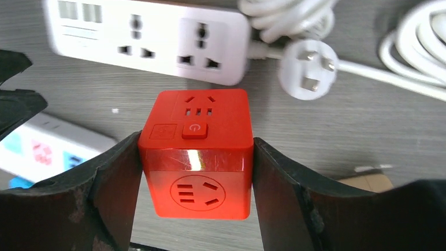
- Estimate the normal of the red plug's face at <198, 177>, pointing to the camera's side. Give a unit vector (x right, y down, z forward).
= (-0.03, 0.53, -0.85)
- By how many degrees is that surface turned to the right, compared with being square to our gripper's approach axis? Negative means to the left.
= -6
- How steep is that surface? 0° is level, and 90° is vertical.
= 12°.
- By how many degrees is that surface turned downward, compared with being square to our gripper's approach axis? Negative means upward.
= -21
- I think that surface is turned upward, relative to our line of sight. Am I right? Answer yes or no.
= No.
